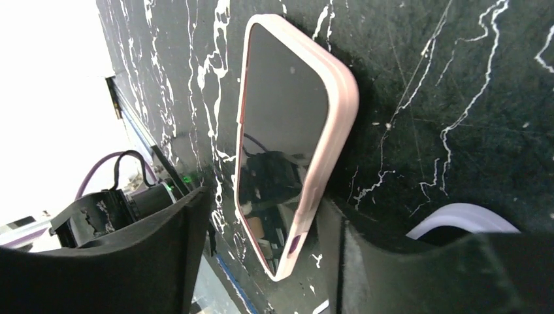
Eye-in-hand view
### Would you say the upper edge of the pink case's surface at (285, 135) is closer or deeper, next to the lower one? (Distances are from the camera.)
closer

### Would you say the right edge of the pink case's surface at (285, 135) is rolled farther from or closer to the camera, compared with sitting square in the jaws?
closer to the camera

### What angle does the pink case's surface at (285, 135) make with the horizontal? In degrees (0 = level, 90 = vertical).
9 degrees

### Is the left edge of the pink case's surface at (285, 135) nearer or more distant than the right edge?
more distant

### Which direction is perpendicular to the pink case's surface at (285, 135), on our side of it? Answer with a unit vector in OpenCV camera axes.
[-0.86, 0.24, -0.45]

